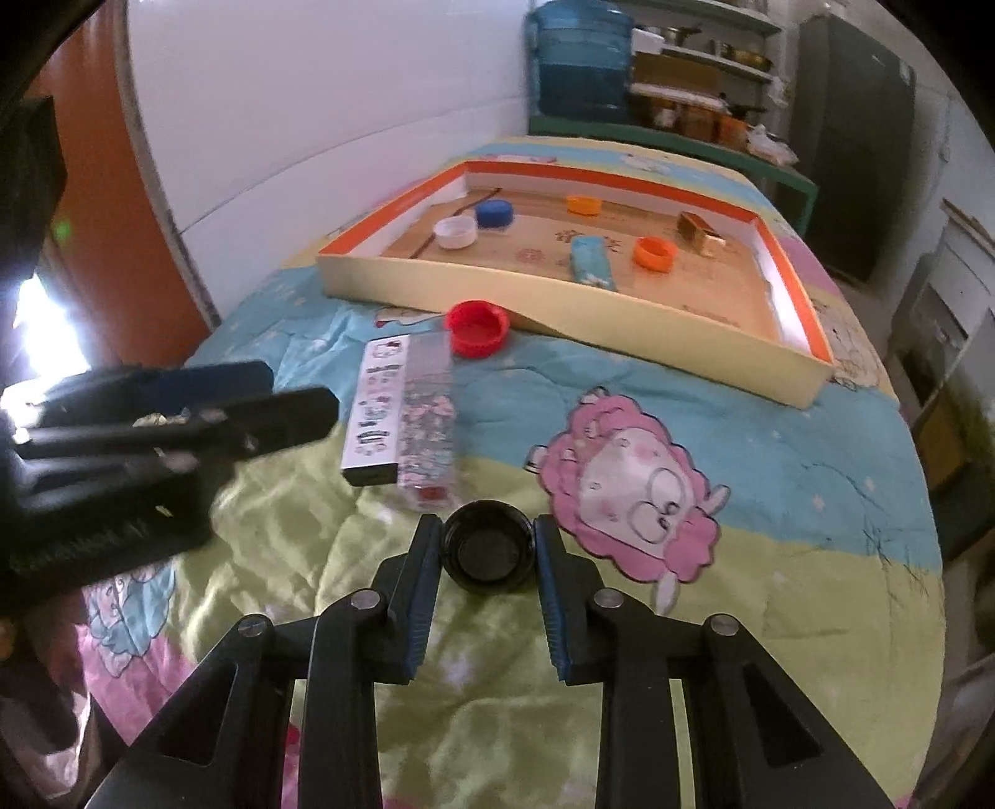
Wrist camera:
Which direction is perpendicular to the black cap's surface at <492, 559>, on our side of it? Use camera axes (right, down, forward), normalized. [-0.11, -0.37, -0.92]
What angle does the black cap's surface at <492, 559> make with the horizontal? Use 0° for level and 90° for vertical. 19 degrees
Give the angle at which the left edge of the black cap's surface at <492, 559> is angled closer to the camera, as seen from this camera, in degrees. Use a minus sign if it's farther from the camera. -7
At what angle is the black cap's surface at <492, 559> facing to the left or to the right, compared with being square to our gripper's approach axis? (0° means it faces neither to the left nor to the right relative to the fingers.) to the left by 9 degrees
